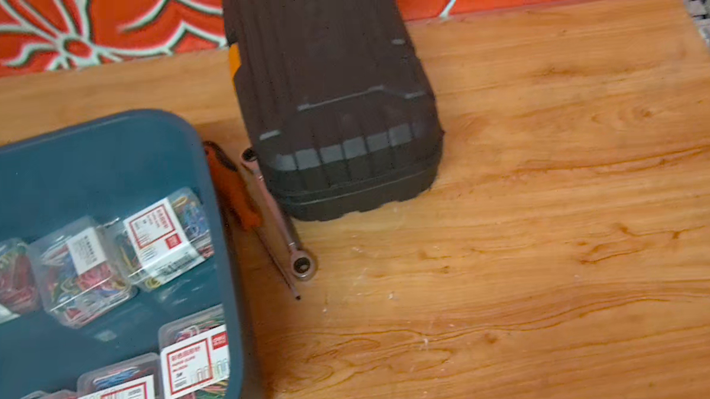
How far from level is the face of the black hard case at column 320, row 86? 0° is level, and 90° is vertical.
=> 0 degrees.
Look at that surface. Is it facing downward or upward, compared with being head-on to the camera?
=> Up.
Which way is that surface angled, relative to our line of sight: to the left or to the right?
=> Left.
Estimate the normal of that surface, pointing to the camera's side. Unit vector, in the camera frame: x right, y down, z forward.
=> [-0.18, -0.65, -0.74]
